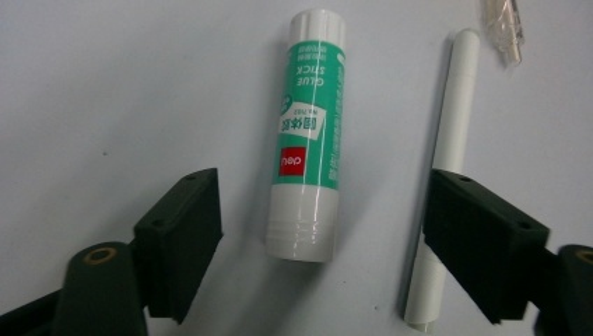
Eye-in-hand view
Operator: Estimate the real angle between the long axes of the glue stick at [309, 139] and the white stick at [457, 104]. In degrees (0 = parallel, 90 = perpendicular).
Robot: 11°
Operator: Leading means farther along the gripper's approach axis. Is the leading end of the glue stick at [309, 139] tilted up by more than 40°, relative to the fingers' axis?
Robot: yes
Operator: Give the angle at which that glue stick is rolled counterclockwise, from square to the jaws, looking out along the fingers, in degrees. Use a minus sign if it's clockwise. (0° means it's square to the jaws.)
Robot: -6
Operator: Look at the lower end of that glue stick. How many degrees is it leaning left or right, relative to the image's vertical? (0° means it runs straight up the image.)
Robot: left by 5°
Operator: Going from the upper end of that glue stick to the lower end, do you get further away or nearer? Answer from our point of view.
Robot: nearer
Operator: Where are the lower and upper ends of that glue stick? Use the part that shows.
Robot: [297, 259] and [321, 10]
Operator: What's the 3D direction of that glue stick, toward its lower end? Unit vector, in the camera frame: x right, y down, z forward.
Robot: (-0.10, 0.98, -0.16)
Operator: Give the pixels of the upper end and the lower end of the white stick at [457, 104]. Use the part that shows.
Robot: [469, 30] and [445, 171]
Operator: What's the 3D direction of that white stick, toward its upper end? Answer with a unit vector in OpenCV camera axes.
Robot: (0.27, -0.94, 0.21)
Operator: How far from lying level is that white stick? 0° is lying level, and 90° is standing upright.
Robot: 1°
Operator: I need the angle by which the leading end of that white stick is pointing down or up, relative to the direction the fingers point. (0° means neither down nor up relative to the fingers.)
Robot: up by 60°
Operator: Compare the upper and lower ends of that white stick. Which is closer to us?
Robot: lower
